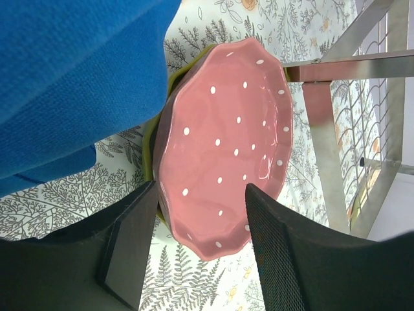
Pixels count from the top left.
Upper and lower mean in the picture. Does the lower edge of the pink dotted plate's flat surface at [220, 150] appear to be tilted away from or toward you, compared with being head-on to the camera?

away from me

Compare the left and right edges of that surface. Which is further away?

the right edge

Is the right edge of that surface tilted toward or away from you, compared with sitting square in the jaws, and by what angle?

away from me by 45°

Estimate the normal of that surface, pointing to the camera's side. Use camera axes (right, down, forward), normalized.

x=0.72, y=0.20, z=-0.67

